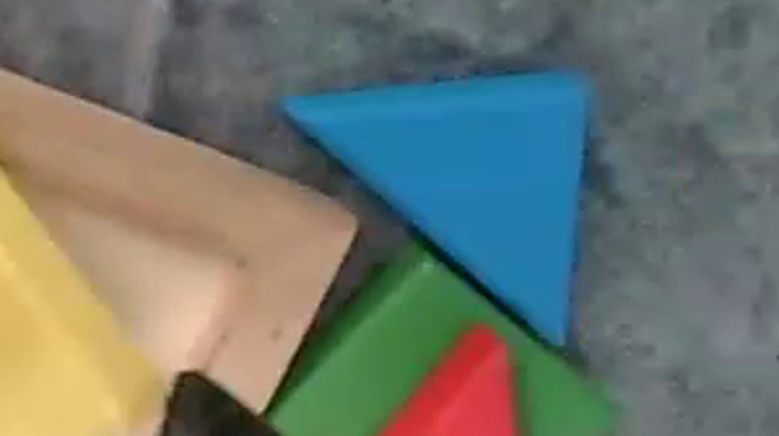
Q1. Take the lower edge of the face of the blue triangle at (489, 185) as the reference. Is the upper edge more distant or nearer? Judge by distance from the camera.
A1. Nearer.

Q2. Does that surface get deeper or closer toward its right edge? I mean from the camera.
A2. Deeper.

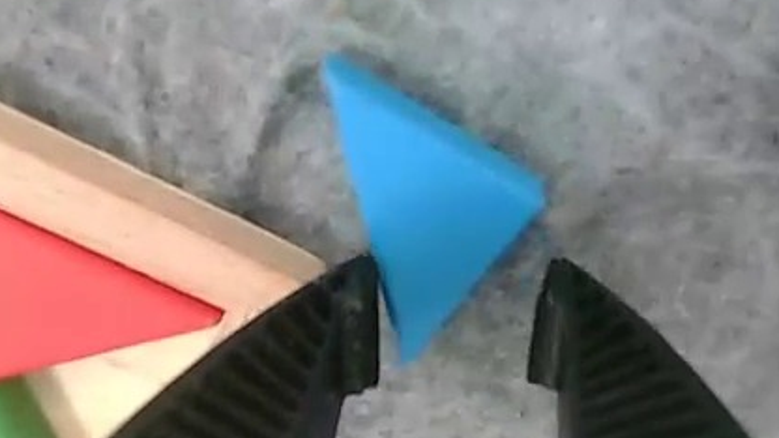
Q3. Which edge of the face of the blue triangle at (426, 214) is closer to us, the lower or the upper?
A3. Upper.

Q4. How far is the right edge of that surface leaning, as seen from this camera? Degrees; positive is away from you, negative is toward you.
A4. 0

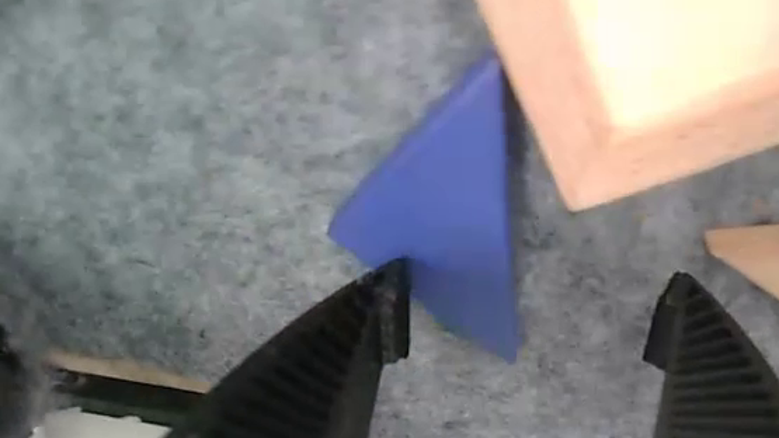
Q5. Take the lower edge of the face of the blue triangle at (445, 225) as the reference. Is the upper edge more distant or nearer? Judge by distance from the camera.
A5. Nearer.

